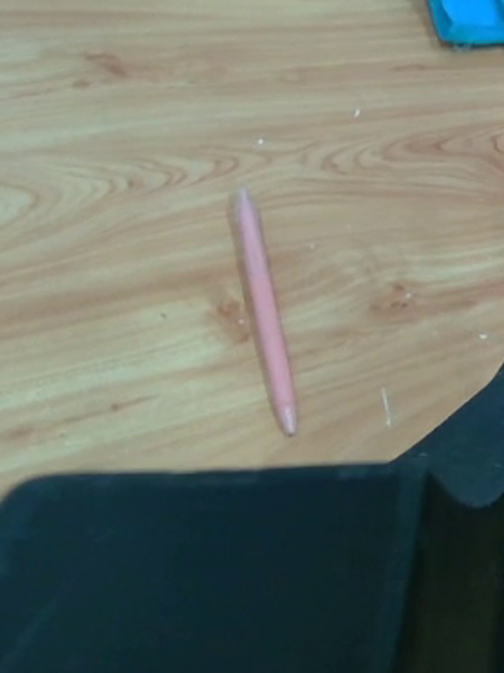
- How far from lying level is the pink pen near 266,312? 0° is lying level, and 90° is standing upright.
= 1°
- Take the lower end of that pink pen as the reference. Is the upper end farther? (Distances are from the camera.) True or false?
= true
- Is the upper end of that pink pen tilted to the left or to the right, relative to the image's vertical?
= left
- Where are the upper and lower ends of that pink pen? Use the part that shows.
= 242,189 and 290,435
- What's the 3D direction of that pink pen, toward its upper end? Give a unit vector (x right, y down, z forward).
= [-0.18, -0.92, 0.34]
